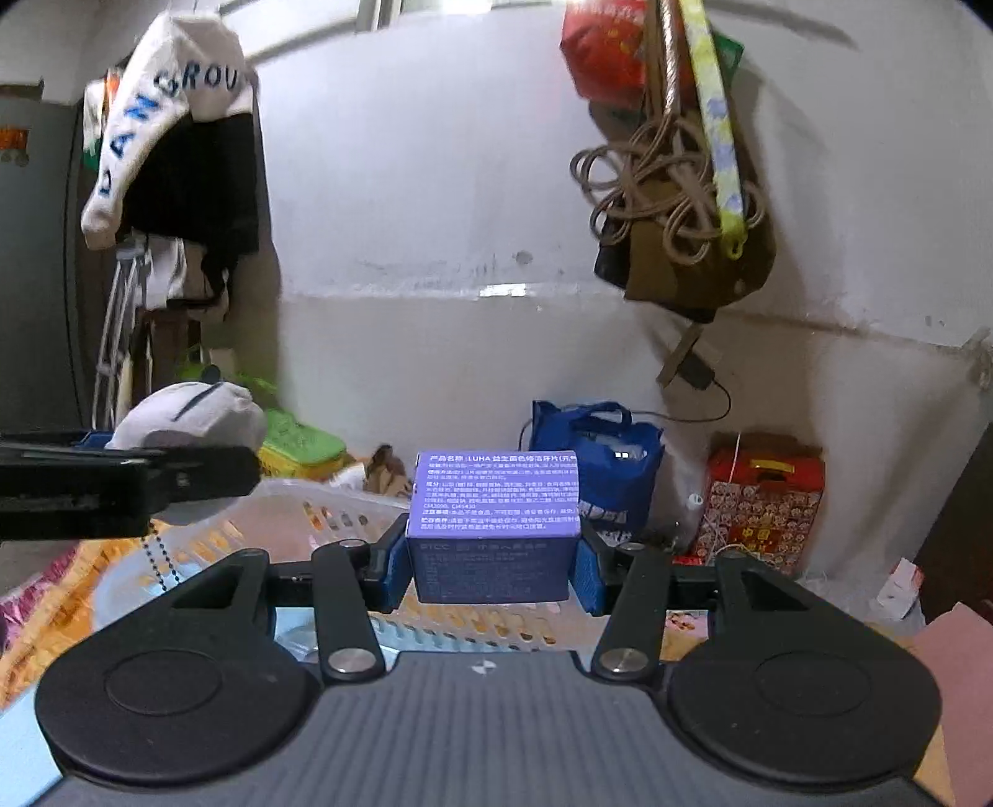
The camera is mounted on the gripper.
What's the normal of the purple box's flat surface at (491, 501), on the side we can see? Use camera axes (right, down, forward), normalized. (-0.03, -0.75, -0.66)
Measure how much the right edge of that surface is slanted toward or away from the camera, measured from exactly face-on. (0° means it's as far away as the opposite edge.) toward by 2 degrees
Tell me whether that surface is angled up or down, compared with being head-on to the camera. up
